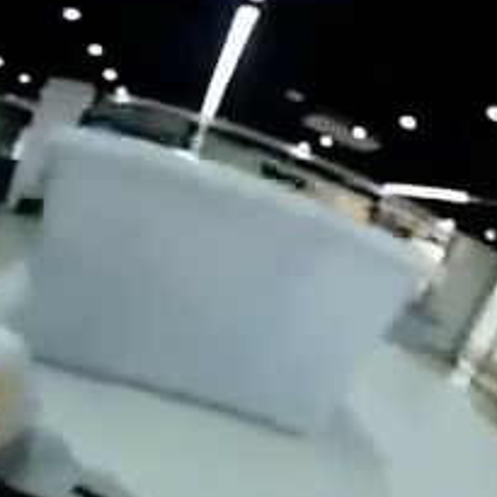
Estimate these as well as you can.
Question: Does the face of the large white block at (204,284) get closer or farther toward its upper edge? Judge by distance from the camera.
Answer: Closer

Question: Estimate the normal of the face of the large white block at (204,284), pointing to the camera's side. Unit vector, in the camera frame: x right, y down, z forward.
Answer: (0.03, 0.26, -0.97)

